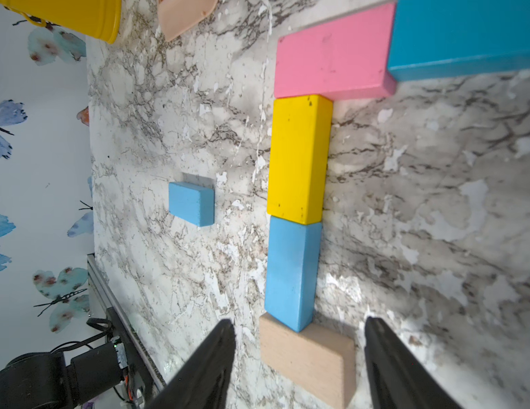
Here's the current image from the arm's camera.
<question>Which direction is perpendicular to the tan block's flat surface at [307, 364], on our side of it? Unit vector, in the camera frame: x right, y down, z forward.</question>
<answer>(-0.71, 0.09, -0.69)</answer>
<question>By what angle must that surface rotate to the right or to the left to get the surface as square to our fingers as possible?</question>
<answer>turn it right by 40°</answer>
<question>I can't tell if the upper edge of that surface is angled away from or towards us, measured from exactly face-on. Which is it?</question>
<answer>towards</answer>
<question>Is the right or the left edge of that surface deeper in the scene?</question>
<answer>left</answer>
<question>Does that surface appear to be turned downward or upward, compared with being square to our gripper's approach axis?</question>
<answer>up</answer>
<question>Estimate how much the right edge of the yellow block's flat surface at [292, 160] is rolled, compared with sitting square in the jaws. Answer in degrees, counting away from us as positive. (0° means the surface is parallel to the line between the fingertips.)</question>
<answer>-38</answer>
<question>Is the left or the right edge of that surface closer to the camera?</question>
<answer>right</answer>
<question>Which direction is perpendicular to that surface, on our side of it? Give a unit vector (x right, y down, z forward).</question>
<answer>(-0.71, 0.08, -0.70)</answer>
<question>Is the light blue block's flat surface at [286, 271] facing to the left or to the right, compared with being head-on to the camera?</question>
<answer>left</answer>
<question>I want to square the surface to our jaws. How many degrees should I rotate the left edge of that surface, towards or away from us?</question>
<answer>turn it towards us by 38°</answer>
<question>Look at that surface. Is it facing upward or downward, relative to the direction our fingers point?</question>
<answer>up</answer>
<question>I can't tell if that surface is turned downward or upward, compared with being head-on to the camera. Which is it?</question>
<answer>down</answer>
